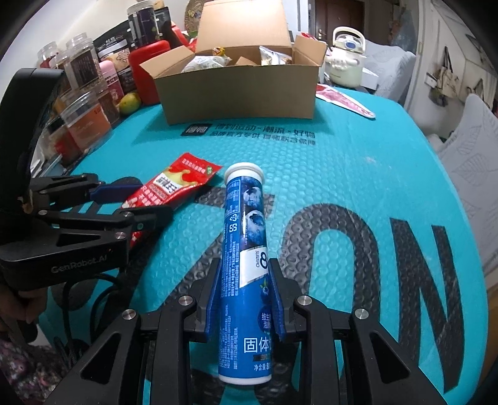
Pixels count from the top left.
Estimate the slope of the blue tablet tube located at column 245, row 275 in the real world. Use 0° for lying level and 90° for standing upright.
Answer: 2°.
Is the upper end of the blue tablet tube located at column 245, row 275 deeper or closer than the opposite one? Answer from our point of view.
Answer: Deeper.
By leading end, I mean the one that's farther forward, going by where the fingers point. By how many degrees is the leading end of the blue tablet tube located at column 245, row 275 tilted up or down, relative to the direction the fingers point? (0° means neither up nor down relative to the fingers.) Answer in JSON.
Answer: {"direction": "up", "degrees": 40}
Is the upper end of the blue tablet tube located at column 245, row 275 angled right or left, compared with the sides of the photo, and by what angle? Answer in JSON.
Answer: {"direction": "left", "degrees": 1}
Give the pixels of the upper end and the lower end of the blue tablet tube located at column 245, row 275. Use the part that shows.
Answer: column 243, row 162 and column 247, row 385
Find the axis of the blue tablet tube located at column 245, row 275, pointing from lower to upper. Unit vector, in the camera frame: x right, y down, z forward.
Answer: [-0.03, -0.79, 0.61]
